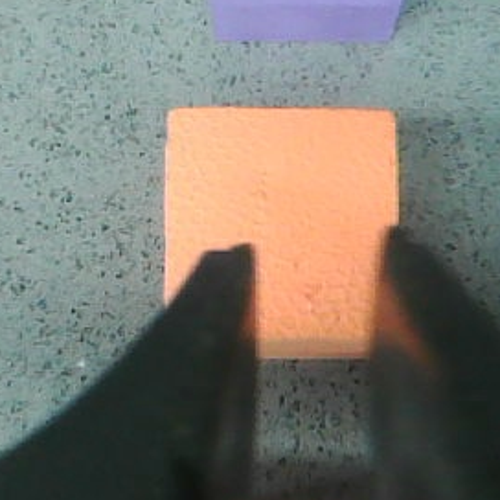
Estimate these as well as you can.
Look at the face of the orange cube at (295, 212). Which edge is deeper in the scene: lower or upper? the upper edge
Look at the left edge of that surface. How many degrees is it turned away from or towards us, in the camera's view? away from us by 1°
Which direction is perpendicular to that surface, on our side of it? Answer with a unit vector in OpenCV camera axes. x=-0.07, y=-0.17, z=-0.98
